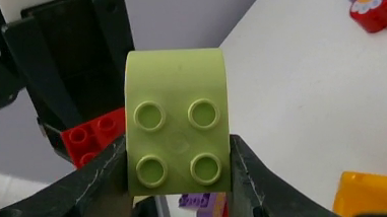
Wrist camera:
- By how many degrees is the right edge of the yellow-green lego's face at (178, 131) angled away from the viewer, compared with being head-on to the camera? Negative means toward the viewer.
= 1
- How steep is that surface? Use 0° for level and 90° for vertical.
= 62°
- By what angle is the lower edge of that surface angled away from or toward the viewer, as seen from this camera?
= 4° toward
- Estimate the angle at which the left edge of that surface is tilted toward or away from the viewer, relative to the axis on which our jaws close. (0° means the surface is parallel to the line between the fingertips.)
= 4° toward
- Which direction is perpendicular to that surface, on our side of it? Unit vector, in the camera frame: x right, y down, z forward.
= (0.06, -0.12, -0.99)
